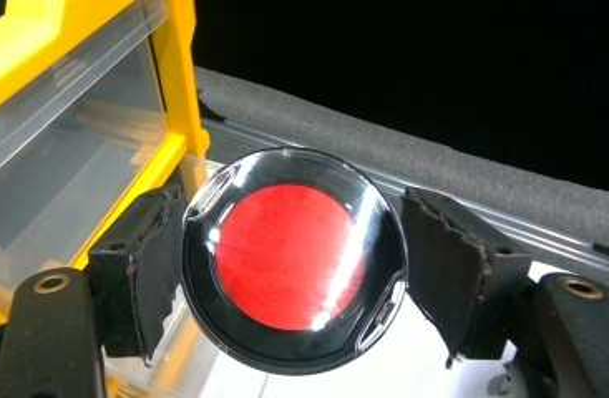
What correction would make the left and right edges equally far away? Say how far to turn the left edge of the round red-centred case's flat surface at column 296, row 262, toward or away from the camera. Turn it 6° away from the camera
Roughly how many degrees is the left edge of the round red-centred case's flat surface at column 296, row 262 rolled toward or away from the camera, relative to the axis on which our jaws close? 0°
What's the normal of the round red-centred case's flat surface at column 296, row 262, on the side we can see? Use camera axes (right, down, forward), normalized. [0.13, -0.30, -0.94]
